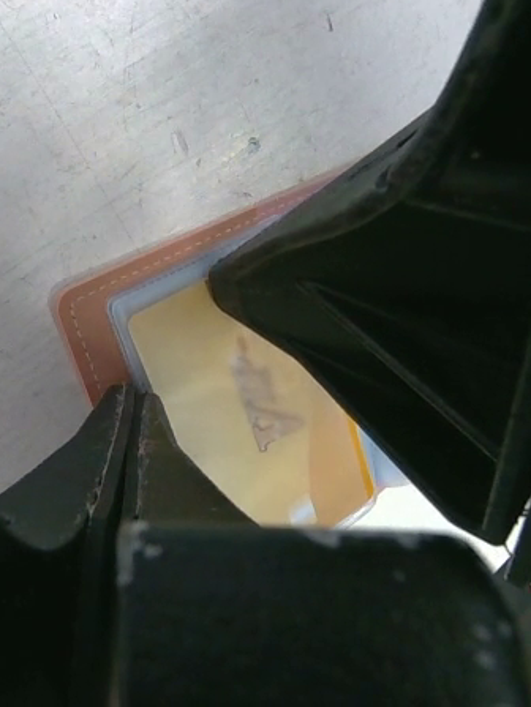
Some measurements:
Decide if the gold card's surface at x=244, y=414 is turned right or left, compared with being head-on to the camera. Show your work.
Normal (right, down, forward): [0.56, 0.21, -0.80]
Result: Right.
